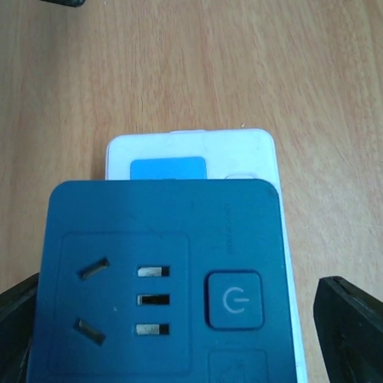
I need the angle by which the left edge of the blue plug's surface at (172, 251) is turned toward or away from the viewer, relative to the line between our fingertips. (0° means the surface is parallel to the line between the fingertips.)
0°.

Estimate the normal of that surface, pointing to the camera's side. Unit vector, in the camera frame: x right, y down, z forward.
(0.01, -0.28, -0.96)

